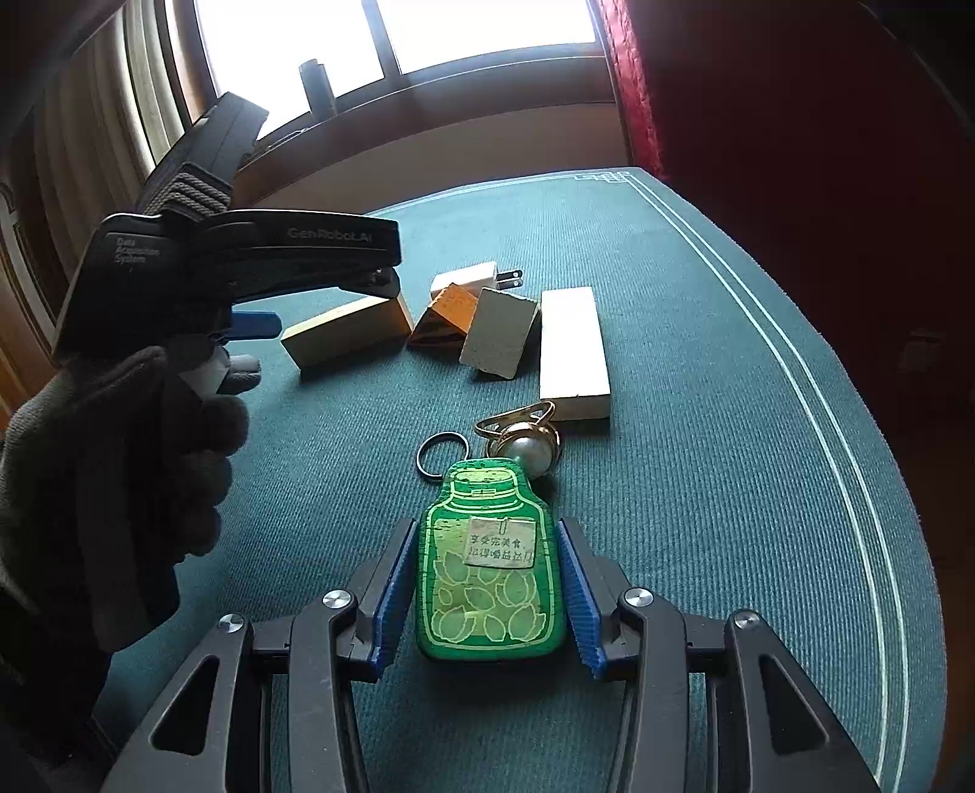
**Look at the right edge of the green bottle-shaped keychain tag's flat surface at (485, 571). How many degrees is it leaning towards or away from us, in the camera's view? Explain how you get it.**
Normal (right, down, forward): [-0.03, -0.65, -0.76]
Result: towards us by 2 degrees

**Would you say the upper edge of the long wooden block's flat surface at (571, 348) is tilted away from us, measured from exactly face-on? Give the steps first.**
Normal (right, down, forward): [-0.24, -0.69, -0.68]
Result: yes

